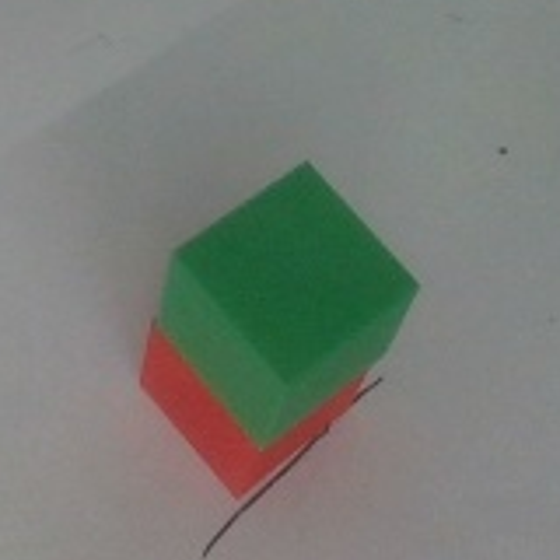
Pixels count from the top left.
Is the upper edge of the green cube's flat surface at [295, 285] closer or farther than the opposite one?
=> farther
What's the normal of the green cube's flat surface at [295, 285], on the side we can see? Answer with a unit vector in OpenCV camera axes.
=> [0.10, -0.40, -0.91]
